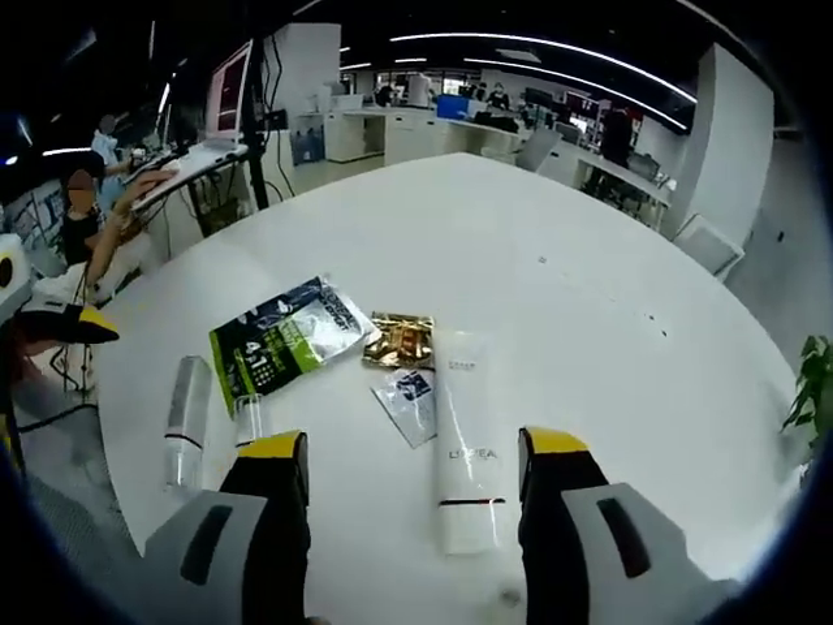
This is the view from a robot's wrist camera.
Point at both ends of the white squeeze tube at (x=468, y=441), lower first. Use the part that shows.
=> (x=474, y=553) and (x=456, y=328)
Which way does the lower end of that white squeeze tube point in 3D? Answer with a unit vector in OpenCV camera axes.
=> (-0.03, 0.60, -0.80)
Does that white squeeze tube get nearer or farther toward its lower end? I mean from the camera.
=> Nearer.
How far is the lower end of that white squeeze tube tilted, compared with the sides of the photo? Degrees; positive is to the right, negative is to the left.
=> 5
